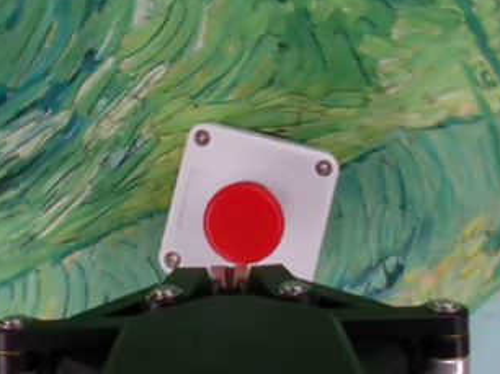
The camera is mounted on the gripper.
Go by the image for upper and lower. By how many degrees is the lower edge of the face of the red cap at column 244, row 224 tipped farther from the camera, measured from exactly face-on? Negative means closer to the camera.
5
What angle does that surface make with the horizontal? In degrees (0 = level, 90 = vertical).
7°.
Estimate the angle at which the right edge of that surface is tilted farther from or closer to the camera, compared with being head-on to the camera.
1° farther from the camera.
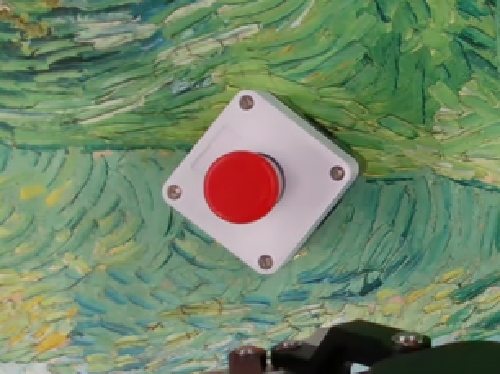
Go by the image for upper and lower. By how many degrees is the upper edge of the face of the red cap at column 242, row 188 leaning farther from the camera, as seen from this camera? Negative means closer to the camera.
-3
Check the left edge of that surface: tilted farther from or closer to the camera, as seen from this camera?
Farther from the camera.
